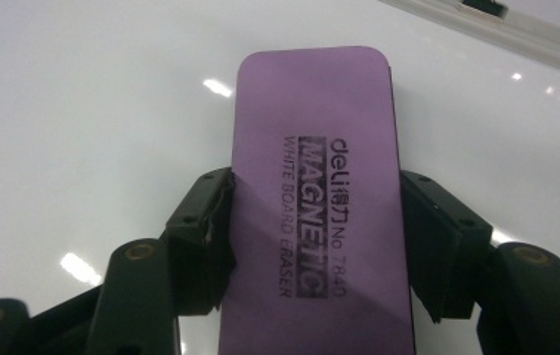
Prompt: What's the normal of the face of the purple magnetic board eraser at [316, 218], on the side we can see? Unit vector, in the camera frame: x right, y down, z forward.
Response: [-0.12, -0.26, -0.96]

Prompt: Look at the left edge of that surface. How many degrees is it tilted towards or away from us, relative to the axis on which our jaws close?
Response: 8 degrees away from us

